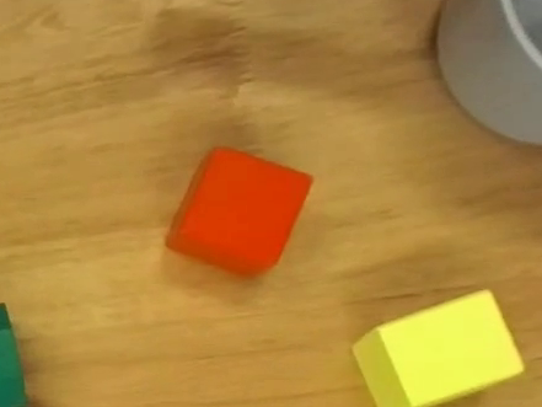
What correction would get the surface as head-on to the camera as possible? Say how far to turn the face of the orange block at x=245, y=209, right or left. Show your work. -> Normal (right, down, forward): (0.23, -0.18, -0.96)
Result: Turn it left by 12°.
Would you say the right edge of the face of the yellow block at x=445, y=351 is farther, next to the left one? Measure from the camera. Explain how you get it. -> Normal (right, down, forward): (0.26, -0.17, -0.95)
Result: Yes.
